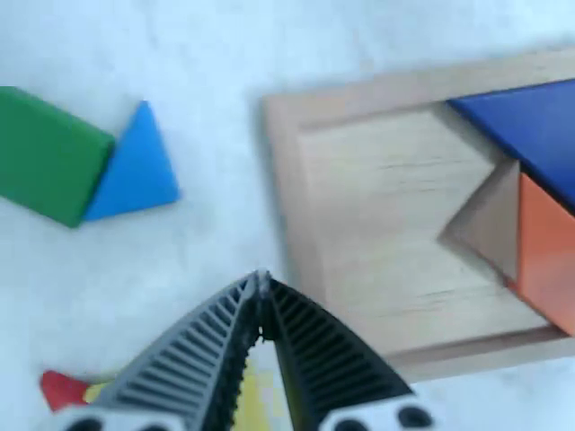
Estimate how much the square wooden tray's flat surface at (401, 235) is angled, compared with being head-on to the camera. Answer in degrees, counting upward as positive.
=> -22
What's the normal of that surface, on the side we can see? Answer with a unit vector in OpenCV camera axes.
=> (0.03, 0.31, -0.95)
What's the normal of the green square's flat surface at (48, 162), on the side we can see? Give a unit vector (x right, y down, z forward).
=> (0.00, 0.31, -0.95)
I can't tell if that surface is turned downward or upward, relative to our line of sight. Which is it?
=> down
